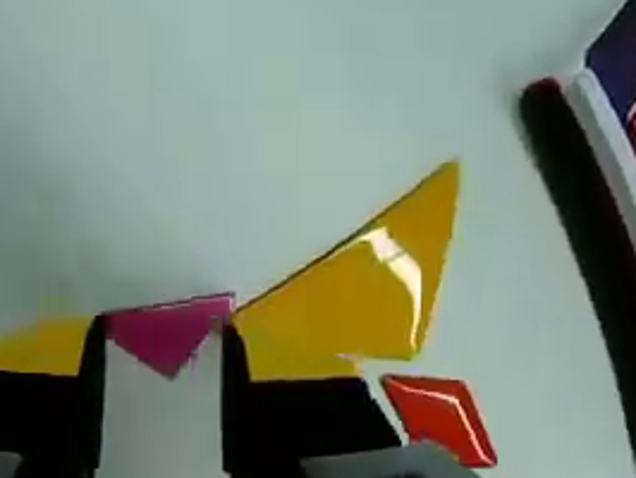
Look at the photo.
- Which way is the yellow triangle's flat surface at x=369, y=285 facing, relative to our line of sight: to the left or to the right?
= right
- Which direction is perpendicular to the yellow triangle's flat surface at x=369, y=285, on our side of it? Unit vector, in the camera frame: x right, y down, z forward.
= x=0.26, y=0.07, z=-0.96
